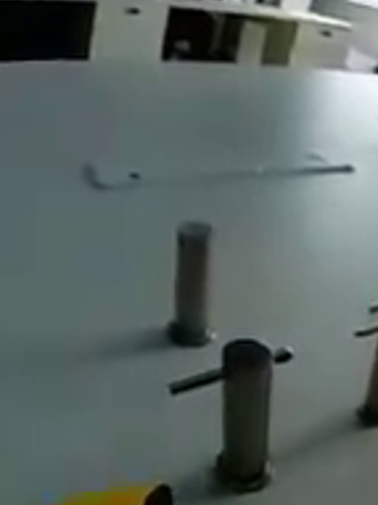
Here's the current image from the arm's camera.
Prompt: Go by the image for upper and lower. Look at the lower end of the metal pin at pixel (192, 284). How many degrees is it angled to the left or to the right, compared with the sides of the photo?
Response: 3° left

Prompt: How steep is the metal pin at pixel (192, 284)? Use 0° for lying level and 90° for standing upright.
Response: 90°

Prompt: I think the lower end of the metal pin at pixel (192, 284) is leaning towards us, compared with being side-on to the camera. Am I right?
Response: Nope

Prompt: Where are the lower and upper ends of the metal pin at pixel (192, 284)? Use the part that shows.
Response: (190, 345) and (196, 224)

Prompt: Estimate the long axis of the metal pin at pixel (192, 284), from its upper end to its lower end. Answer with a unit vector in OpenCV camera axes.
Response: x=-0.06, y=0.88, z=0.46

